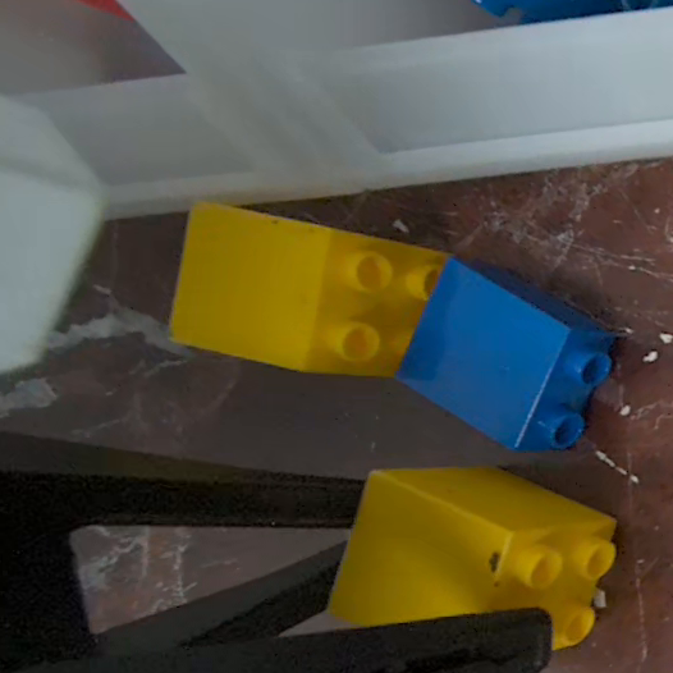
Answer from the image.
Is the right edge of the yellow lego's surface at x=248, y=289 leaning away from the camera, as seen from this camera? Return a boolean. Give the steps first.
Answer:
Normal (right, down, forward): x=-0.77, y=-0.08, z=-0.63
Result: False
